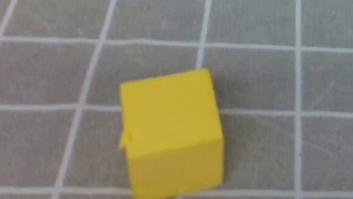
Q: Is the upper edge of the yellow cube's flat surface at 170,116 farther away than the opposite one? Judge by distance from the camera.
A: Yep
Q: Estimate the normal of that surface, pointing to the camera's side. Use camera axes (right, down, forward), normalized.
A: x=-0.05, y=-0.58, z=-0.81
